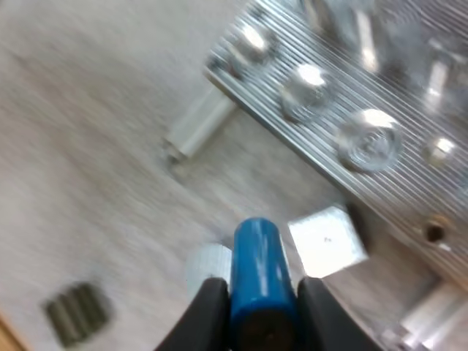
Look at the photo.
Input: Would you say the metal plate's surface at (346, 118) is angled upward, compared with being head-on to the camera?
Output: Yes
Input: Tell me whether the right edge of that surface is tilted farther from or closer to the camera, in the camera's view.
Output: Closer
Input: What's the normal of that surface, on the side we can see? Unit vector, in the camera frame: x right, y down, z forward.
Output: (-0.37, -0.14, -0.92)
